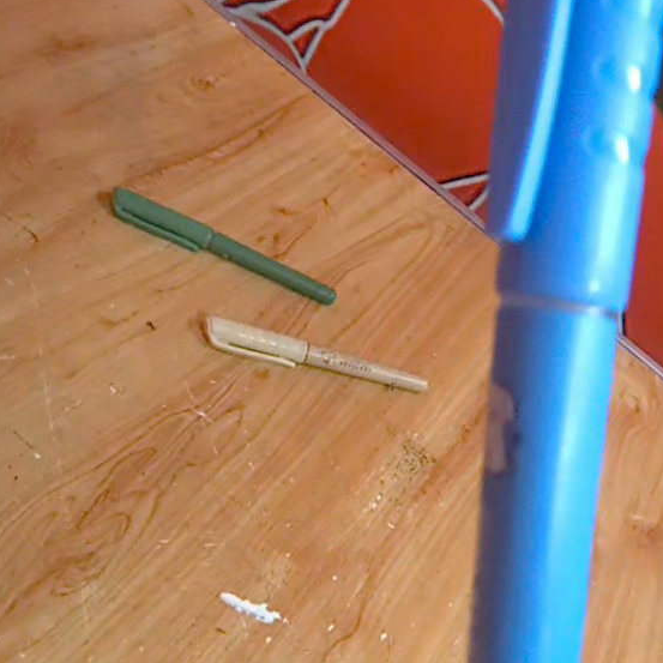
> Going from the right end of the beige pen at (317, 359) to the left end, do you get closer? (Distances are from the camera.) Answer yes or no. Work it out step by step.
Ends: left (201, 329); right (427, 386)
Axis, right to left (right, down, forward): (-0.92, -0.23, -0.32)
Result: Yes
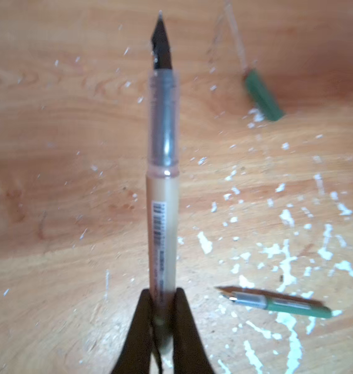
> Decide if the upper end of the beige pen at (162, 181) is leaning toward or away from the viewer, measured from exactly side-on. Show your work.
Ends: upper (164, 12); lower (161, 353)
Axis, lower to upper (right, down, forward): (0.03, -0.95, -0.30)
Result: Toward the viewer
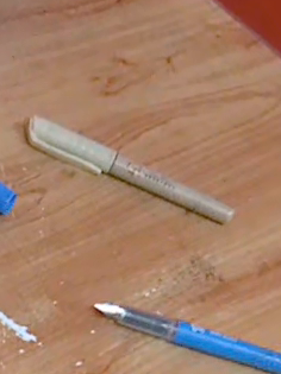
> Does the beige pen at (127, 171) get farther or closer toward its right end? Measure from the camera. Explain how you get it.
Ends: right (232, 217); left (26, 127)
Axis, left to right (right, down, forward): (0.90, 0.41, 0.16)
Result: Farther
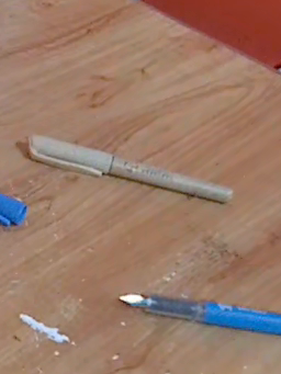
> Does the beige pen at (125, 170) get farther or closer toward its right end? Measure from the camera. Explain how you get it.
Ends: right (232, 195); left (27, 145)
Axis, left to right (right, down, forward): (0.95, 0.24, 0.18)
Result: Farther
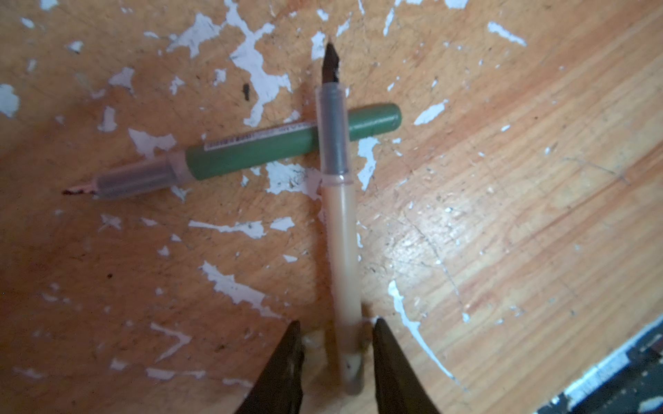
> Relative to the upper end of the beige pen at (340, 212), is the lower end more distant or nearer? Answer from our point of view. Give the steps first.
Ends: lower (355, 394); upper (326, 43)
Axis, upper to lower (right, down, forward): (0.09, 0.97, 0.20)
Result: More distant
